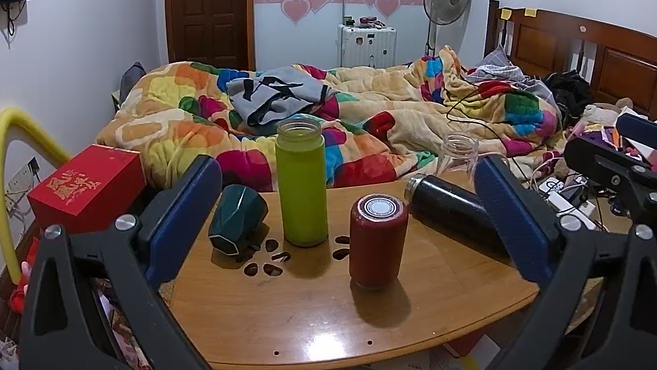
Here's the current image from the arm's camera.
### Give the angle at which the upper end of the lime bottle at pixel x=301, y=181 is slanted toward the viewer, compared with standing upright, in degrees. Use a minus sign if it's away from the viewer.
-4

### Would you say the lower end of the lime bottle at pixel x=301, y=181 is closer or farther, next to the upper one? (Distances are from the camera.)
Farther

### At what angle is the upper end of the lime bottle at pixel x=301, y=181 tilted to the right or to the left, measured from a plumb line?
2° to the left

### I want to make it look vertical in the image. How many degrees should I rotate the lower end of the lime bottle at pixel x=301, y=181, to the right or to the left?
Turn it 5° to the left

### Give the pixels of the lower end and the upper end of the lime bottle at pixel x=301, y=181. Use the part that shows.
x=307, y=246 and x=296, y=116

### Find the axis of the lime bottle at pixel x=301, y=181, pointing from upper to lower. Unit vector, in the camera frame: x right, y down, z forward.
[0.03, 0.84, 0.53]

